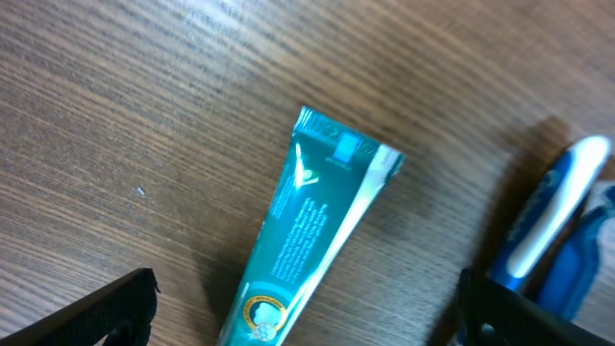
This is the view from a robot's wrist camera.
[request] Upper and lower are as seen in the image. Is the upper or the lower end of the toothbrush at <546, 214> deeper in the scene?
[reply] lower
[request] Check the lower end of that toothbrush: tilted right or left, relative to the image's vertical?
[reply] left
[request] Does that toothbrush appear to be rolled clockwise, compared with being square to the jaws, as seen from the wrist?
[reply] yes
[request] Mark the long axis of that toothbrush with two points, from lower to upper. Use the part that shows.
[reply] <500, 285> and <597, 134>
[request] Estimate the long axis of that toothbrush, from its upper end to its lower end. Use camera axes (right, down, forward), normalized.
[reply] (-0.26, 0.89, 0.36)
